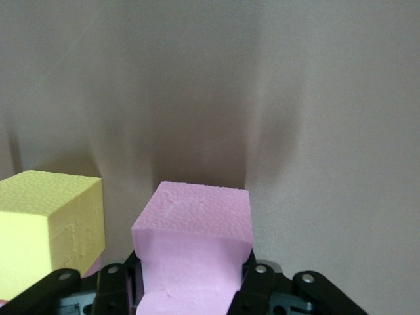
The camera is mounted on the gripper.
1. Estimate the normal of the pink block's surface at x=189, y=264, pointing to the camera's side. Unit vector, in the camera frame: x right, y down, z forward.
[-0.05, 0.34, -0.94]
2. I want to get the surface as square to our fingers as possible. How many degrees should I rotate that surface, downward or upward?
turn it 16° up
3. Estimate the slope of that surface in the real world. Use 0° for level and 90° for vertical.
5°
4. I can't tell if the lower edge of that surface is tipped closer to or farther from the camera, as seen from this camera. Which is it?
farther
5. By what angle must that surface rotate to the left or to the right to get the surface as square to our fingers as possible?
turn it 3° right
